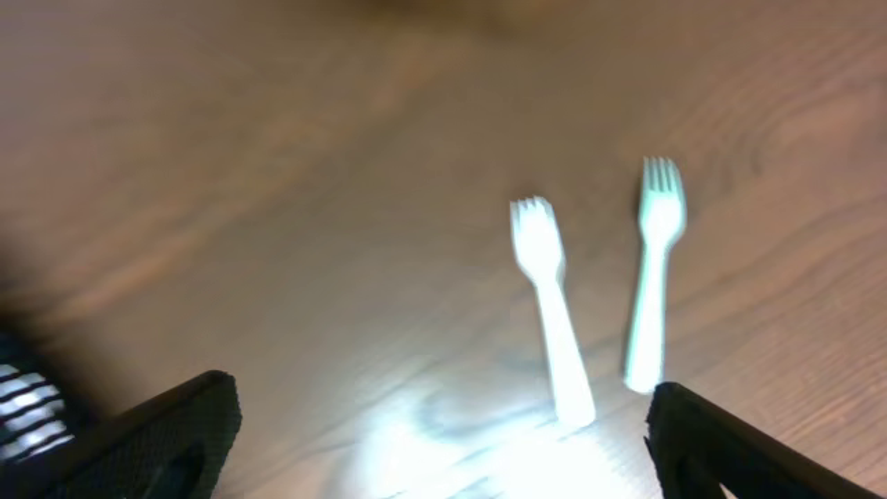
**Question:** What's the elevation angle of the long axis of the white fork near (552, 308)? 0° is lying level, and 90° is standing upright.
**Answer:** 0 degrees

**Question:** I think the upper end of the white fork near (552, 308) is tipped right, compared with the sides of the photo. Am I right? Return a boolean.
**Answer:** false

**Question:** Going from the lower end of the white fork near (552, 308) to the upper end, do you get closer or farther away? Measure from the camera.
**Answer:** closer

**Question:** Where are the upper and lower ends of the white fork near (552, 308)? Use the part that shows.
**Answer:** (526, 199) and (581, 427)

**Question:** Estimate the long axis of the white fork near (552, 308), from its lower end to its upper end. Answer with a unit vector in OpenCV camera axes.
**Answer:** (-0.26, -0.96, -0.11)

